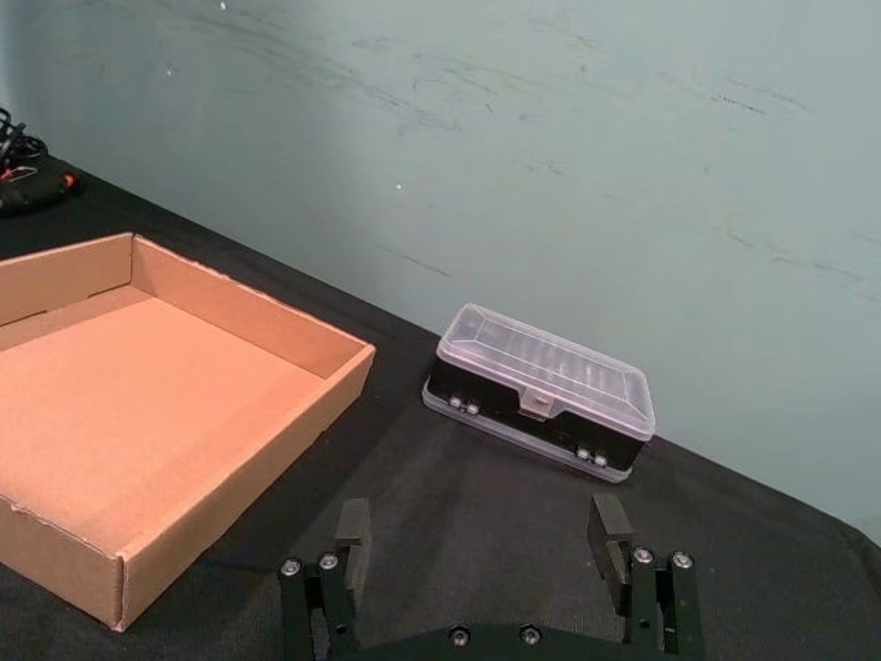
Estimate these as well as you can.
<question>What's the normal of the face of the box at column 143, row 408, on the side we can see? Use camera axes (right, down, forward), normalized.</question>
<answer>(0.31, -0.84, -0.44)</answer>
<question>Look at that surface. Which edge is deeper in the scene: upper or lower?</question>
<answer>Upper</answer>
